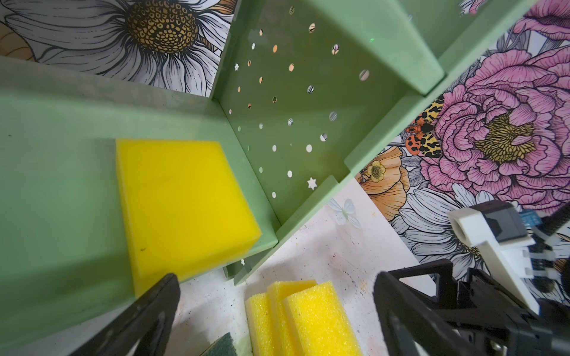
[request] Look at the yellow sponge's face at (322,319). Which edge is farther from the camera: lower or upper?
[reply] upper
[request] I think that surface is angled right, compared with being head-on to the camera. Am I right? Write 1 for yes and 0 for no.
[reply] 1
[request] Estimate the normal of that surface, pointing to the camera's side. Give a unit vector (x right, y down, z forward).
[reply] (0.52, -0.62, -0.58)
